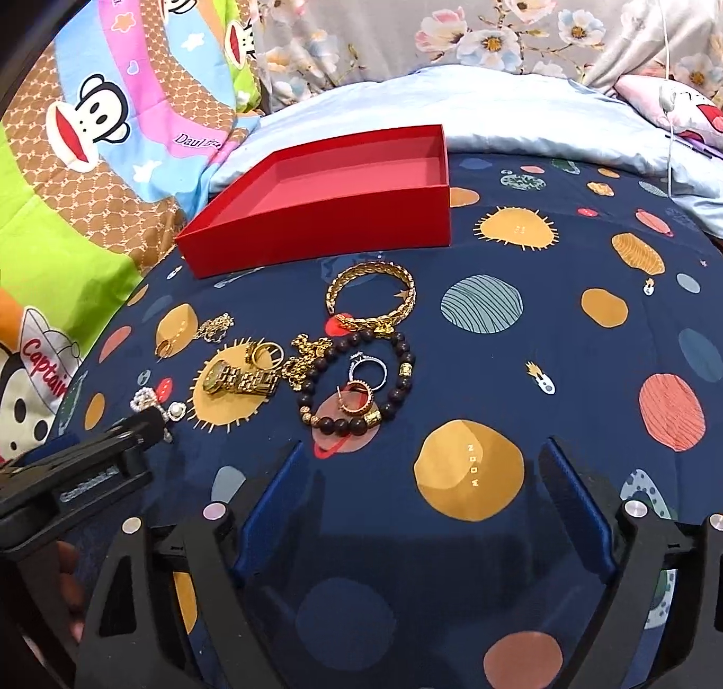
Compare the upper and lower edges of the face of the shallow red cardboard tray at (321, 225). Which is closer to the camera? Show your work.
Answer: Normal (right, down, forward): (-0.13, 0.77, -0.63)
Result: Upper
